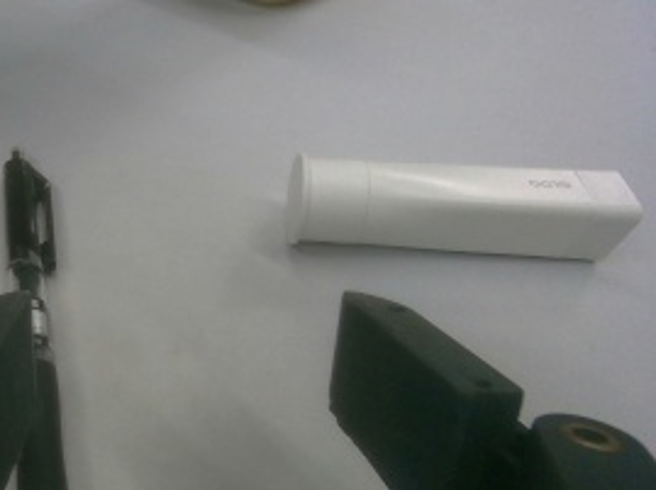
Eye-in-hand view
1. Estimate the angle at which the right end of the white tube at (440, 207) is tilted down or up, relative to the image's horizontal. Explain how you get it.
Ends: right (638, 219); left (289, 198)
Result: down by 3°
